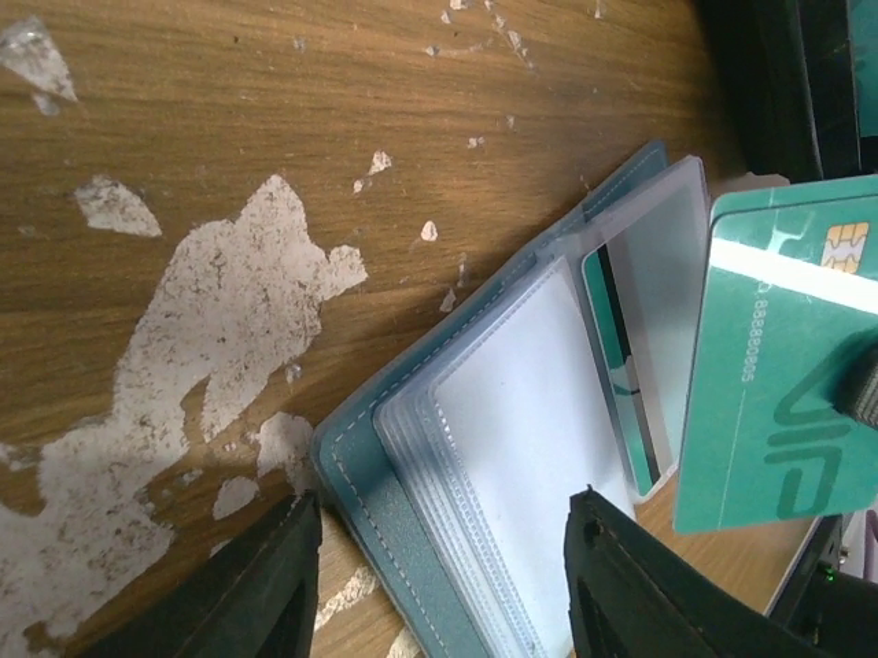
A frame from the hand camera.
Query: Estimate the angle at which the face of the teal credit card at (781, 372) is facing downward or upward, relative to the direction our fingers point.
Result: 0°.
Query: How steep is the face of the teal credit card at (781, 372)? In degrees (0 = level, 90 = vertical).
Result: 44°.
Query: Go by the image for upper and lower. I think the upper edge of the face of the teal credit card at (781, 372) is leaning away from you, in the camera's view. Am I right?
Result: Nope.
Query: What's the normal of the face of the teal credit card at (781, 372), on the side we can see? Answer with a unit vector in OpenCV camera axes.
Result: x=0.07, y=0.42, z=-0.90
